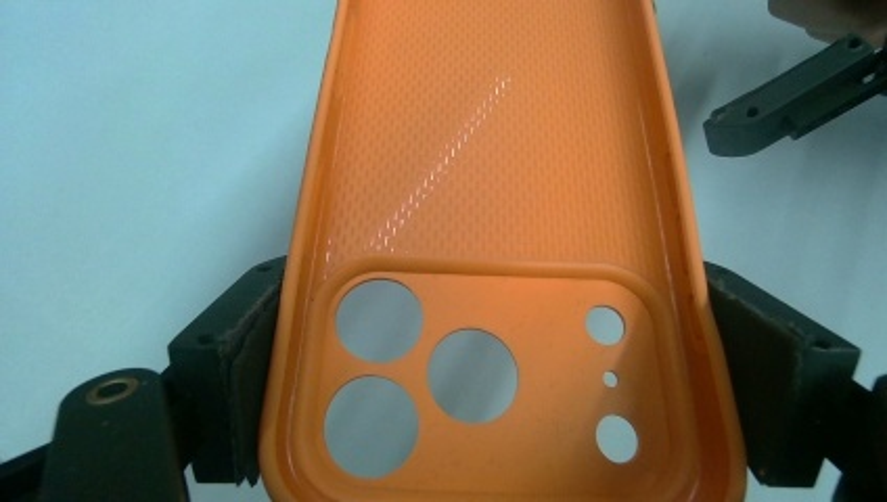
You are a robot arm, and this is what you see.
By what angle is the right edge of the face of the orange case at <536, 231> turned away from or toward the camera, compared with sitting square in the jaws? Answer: Away by 3°.
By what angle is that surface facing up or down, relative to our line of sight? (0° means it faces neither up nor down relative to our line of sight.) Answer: Up by 27°.
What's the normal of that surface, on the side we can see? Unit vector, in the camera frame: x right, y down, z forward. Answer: [0.05, -0.40, -0.91]
